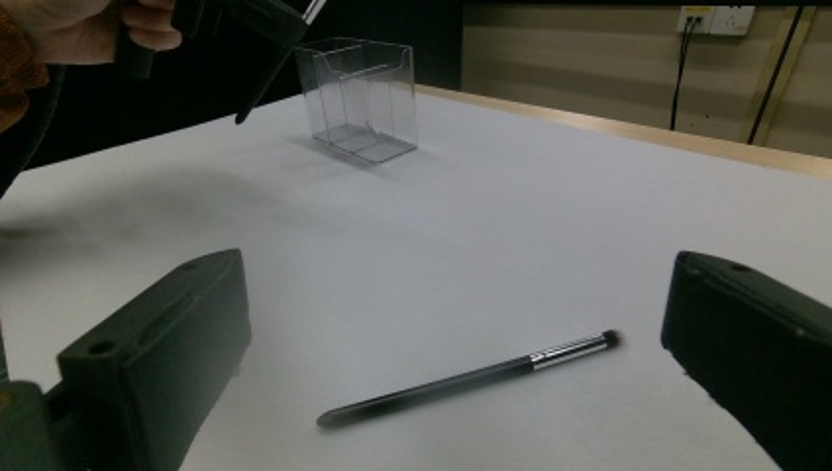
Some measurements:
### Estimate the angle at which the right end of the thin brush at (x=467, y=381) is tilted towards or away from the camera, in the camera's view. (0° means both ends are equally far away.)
Away by 13 deg.

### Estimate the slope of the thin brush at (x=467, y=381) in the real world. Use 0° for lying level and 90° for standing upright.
0 deg.

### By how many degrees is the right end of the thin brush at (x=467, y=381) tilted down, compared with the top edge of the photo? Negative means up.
-16

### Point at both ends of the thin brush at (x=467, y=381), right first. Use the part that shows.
(x=620, y=336) and (x=316, y=423)

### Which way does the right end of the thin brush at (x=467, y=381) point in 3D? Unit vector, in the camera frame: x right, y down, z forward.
[0.96, -0.21, 0.17]

